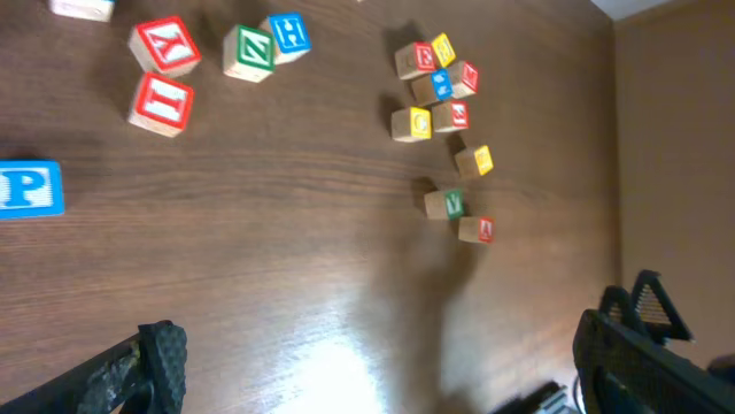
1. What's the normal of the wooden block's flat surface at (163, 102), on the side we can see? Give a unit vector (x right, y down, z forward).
(0.63, -0.01, -0.77)
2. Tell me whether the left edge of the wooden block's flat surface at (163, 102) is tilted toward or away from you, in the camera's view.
toward
